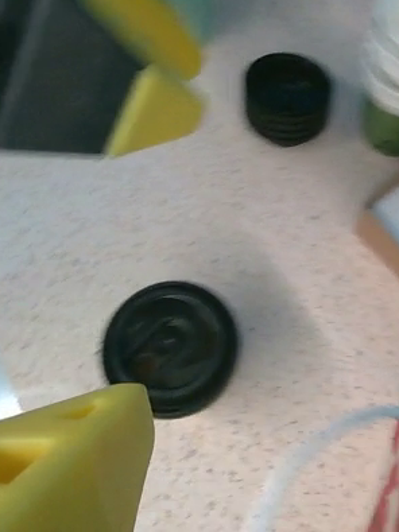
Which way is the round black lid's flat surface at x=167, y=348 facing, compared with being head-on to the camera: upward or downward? up
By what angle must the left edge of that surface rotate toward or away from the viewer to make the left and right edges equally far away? turn it 15 degrees toward the viewer
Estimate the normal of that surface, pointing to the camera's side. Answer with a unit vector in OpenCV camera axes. x=-0.21, y=-0.31, z=-0.93
